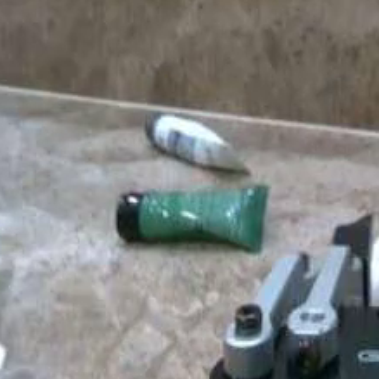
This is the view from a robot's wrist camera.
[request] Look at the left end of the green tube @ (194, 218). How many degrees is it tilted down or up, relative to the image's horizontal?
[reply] 0°
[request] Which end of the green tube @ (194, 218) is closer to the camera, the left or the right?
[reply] the right end
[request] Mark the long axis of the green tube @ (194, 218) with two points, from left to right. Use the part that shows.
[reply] (117, 218) and (266, 217)
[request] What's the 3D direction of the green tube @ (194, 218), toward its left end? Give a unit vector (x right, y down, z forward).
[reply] x=-0.95, y=-0.02, z=0.31
